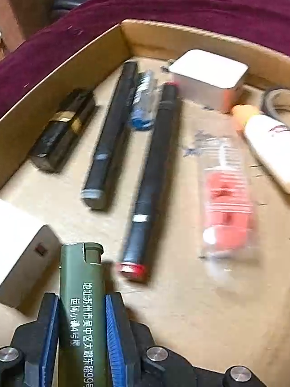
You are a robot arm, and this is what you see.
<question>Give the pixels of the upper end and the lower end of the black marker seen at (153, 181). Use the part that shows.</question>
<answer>(173, 83) and (127, 278)</answer>
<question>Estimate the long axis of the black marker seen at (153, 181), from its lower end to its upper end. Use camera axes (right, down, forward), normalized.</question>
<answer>[0.22, -0.82, 0.54]</answer>
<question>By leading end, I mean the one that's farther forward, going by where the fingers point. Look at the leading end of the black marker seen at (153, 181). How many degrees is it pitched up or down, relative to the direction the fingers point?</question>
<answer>Up by 53 degrees.</answer>
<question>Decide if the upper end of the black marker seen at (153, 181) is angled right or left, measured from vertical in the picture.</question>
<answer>Right.</answer>
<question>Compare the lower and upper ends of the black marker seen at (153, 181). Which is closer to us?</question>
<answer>The lower end.</answer>
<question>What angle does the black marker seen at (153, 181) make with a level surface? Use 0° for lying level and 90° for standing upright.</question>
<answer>1 degree.</answer>
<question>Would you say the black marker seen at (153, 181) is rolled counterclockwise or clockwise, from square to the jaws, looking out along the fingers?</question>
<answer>Clockwise.</answer>
